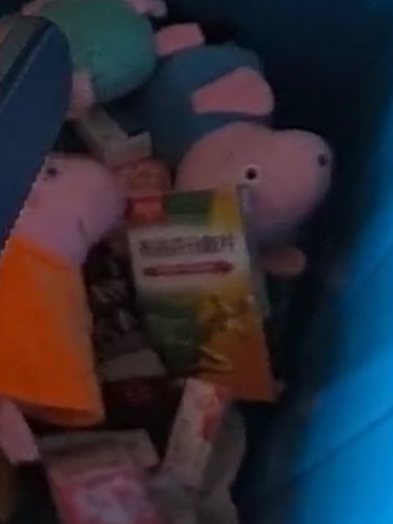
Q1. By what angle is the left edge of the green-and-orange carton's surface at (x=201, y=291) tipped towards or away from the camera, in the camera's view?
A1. 25 degrees away

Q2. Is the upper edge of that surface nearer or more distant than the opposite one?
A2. nearer

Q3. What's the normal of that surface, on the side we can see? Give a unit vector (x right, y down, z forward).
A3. (-0.42, 0.15, -0.89)

